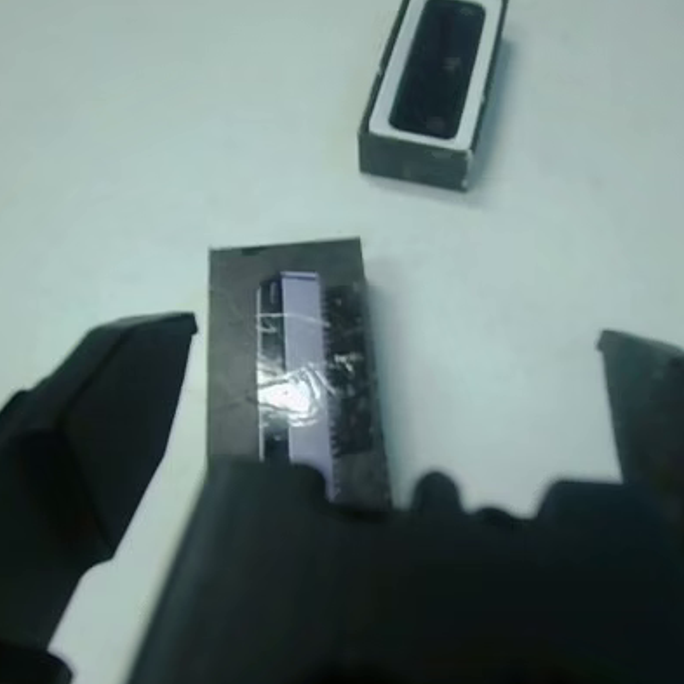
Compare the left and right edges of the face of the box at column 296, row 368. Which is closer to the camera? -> right
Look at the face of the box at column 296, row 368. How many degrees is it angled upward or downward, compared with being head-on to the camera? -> up by 22°
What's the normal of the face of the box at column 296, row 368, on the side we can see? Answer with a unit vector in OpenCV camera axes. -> x=-0.11, y=-0.42, z=-0.90
